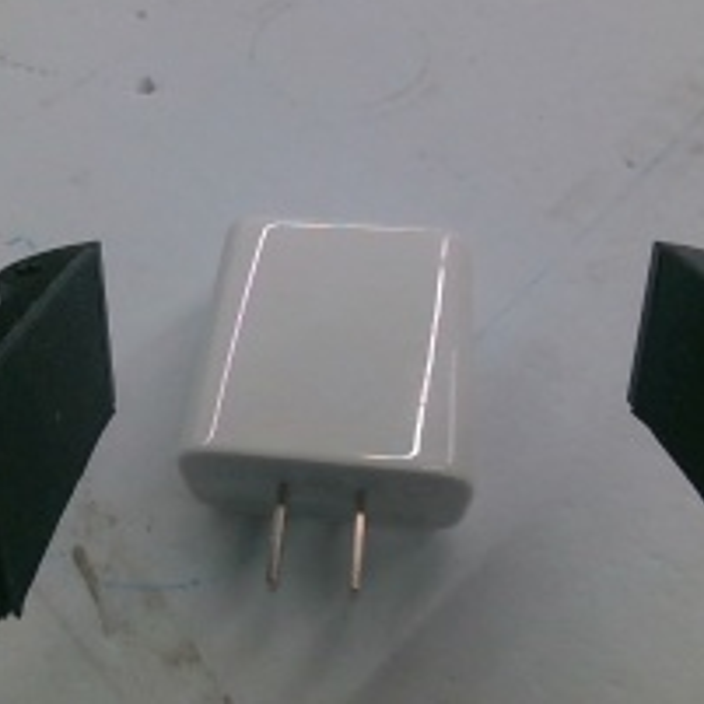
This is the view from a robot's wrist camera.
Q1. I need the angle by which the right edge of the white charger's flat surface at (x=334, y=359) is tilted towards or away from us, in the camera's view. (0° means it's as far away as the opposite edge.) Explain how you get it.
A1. Normal (right, down, forward): x=0.02, y=-0.48, z=-0.88
Result: 0°

